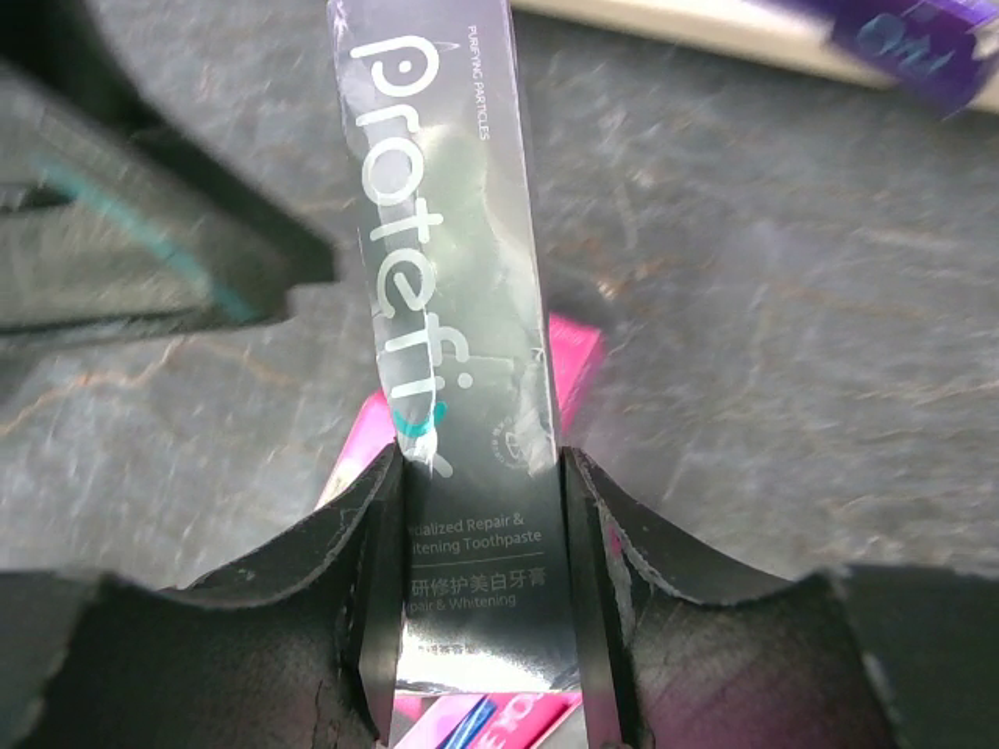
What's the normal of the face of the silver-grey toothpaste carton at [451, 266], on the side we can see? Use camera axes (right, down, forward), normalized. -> [-0.12, -0.07, -0.99]
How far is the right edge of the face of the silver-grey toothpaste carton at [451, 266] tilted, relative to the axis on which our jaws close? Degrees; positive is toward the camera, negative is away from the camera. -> 7
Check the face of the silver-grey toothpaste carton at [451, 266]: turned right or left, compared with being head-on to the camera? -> Left
